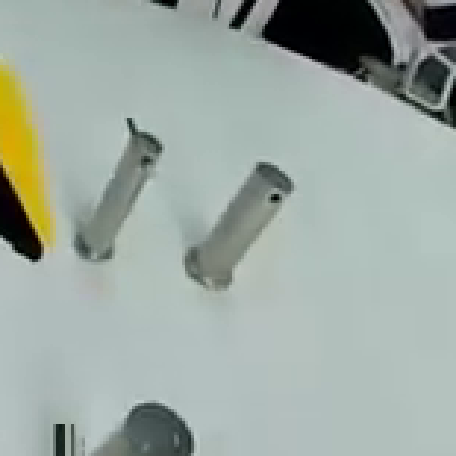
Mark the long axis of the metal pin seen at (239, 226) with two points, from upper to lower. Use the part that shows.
(281, 170) and (197, 281)

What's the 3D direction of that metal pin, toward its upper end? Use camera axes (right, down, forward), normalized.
[0.51, -0.69, -0.52]

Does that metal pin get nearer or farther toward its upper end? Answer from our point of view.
nearer

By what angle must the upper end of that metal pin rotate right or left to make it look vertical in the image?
turn it left by 37°

